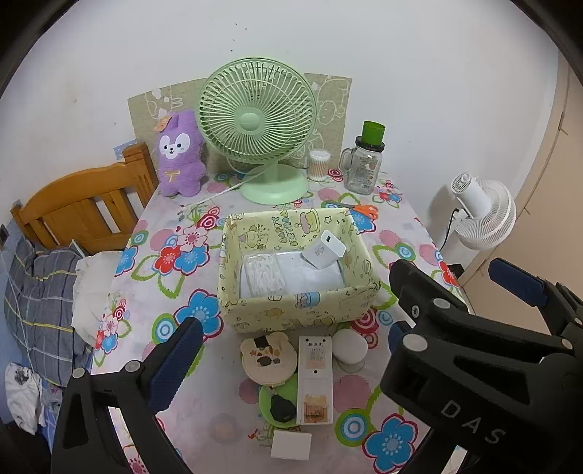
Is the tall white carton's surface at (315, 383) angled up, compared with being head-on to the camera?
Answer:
Yes.
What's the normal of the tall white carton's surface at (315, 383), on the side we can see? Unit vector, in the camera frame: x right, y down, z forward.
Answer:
x=0.02, y=-0.71, z=-0.70
